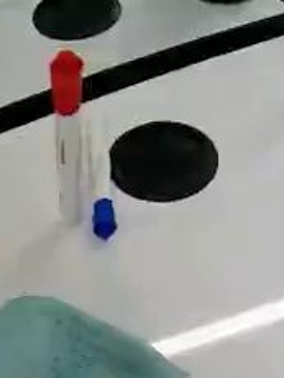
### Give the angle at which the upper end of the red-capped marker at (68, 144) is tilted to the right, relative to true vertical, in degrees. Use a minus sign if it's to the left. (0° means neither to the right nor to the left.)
-1

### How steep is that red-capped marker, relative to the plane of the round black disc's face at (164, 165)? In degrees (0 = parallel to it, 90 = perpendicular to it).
89°

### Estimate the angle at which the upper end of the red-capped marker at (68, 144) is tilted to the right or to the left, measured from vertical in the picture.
To the left by 2°

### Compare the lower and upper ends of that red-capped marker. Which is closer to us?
The upper end

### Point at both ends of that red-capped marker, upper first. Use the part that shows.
(65, 49) and (71, 223)

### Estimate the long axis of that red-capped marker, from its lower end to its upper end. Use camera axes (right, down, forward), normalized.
[0.09, -0.72, -0.69]

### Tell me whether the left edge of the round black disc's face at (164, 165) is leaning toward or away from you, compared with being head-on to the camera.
Toward me

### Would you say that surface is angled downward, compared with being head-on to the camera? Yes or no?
No

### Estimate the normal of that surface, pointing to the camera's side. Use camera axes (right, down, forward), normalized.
[0.11, -0.72, -0.68]

